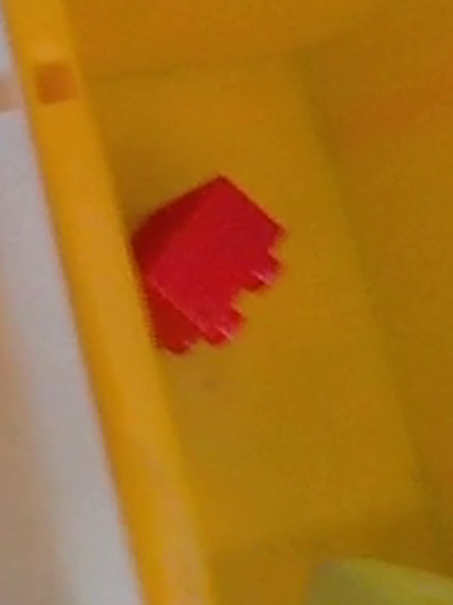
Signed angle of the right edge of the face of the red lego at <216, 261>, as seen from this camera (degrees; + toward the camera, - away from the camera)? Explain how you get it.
Normal (right, down, forward): (0.51, -0.13, -0.85)
Result: -31
